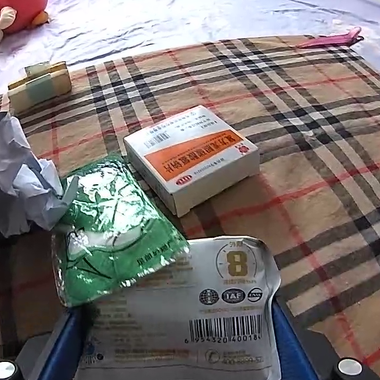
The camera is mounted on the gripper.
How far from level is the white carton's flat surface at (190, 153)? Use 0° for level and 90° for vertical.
2 degrees
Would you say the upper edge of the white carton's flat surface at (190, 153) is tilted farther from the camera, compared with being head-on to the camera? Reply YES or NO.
YES
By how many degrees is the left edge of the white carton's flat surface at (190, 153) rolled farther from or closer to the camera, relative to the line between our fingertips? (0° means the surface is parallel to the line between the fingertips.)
farther by 5 degrees
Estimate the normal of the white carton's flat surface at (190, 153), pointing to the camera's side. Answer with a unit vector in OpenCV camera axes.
[-0.06, -0.66, -0.75]
